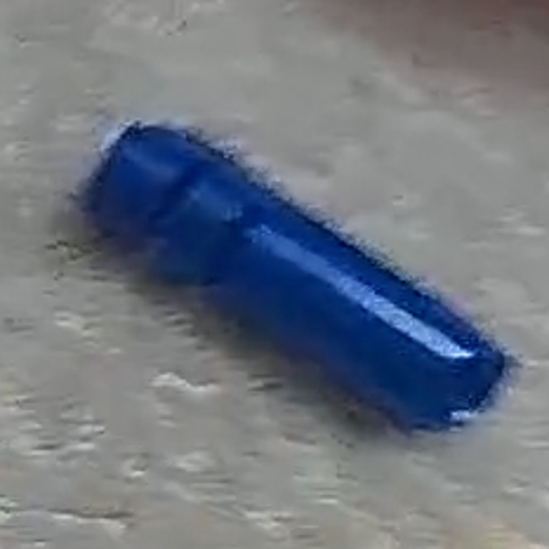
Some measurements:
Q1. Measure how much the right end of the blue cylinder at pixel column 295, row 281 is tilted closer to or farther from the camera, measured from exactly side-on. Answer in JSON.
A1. {"direction": "closer", "degrees": 1}

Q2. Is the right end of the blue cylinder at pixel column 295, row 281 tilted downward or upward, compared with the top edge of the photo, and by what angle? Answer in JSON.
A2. {"direction": "down", "degrees": 32}

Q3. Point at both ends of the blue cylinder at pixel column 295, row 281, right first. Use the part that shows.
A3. column 489, row 406 and column 99, row 159

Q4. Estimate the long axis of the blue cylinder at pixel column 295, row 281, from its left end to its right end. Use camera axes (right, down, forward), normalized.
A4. (0.85, 0.53, -0.03)

